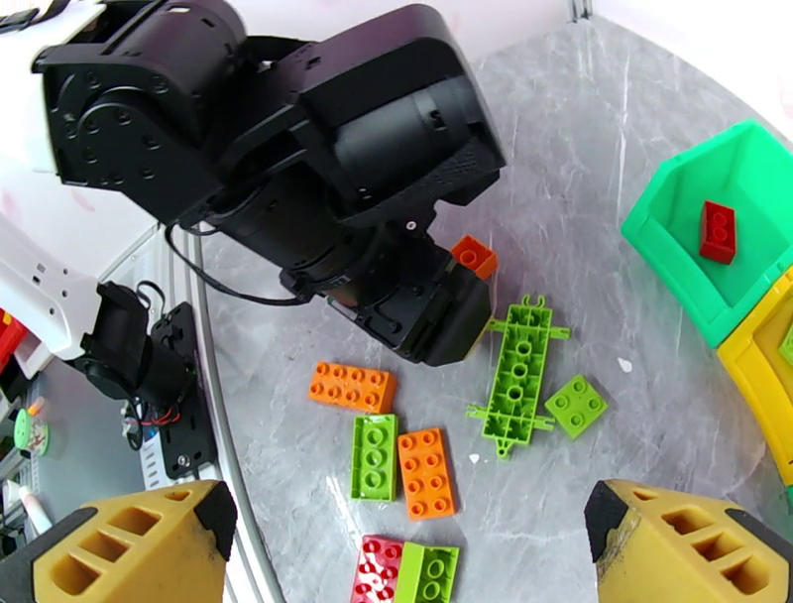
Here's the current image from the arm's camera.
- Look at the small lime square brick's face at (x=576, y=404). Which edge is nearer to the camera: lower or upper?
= lower
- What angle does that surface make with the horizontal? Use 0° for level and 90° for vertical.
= 1 deg
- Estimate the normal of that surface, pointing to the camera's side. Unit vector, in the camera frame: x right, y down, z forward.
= x=-0.33, y=-0.47, z=-0.82
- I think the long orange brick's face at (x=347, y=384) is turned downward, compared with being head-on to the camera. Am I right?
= no
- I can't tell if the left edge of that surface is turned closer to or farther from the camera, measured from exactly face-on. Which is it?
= farther
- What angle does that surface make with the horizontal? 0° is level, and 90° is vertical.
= 1 deg
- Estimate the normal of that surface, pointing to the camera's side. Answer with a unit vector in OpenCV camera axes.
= x=-0.30, y=-0.47, z=-0.83
